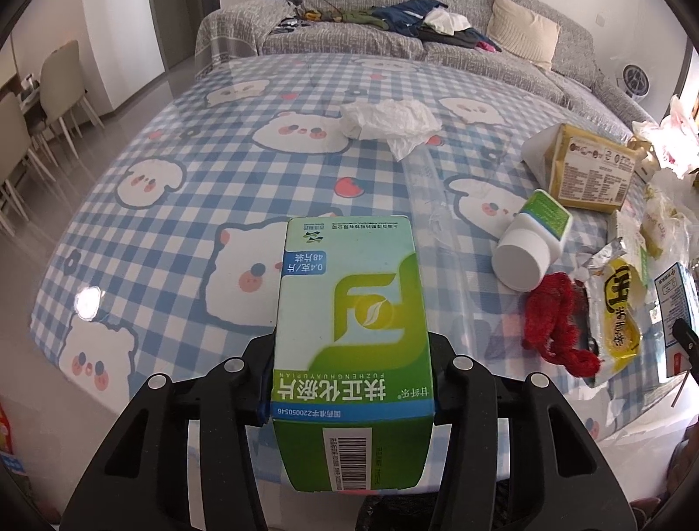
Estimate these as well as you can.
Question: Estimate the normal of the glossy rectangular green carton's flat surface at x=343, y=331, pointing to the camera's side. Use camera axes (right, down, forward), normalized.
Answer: x=-0.02, y=-0.50, z=-0.86

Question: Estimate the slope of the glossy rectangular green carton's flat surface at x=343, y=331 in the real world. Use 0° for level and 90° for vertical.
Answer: 3 degrees

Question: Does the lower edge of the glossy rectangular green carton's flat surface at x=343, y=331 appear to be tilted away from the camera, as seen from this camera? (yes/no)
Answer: No

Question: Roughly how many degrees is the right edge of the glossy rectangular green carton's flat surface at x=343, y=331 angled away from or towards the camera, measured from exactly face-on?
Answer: Towards by 3 degrees

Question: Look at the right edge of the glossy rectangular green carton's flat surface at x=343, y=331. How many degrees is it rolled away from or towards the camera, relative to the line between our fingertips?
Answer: Towards by 3 degrees

